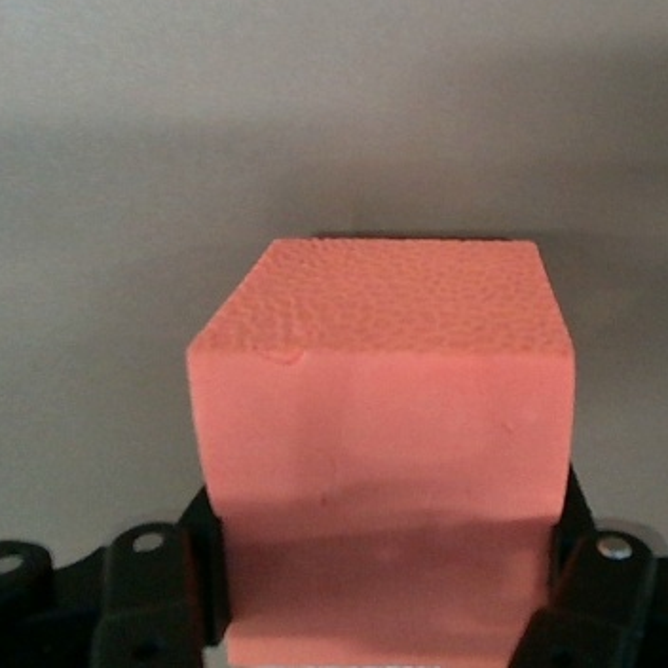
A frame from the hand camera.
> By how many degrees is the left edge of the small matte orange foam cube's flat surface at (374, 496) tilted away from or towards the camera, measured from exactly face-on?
away by 4 degrees
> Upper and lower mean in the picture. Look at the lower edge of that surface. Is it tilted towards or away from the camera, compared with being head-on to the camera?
away
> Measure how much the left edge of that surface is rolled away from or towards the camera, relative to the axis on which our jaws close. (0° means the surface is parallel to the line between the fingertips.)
towards by 1 degree
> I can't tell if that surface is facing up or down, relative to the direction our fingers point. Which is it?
down
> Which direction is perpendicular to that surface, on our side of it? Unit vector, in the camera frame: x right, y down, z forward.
(-0.12, 0.44, -0.89)
